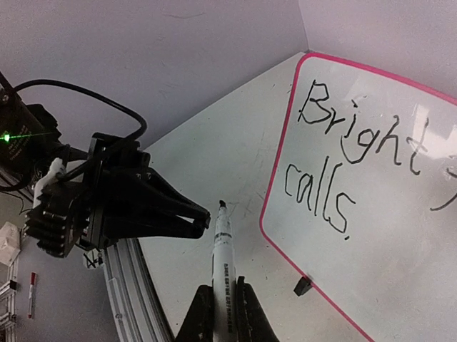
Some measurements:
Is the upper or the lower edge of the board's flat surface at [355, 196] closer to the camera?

Upper.

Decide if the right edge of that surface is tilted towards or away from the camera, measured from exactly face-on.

Towards.

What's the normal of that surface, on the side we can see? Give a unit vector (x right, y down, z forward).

x=-0.84, y=0.16, z=-0.52

